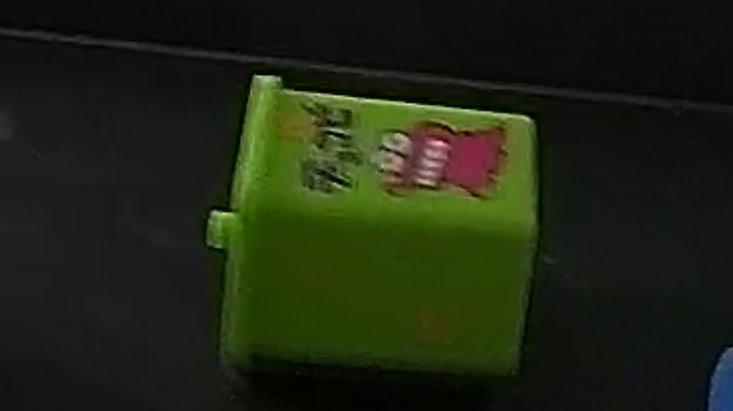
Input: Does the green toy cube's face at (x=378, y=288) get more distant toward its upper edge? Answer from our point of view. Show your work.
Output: Normal (right, down, forward): [-0.02, 0.43, -0.90]
Result: no
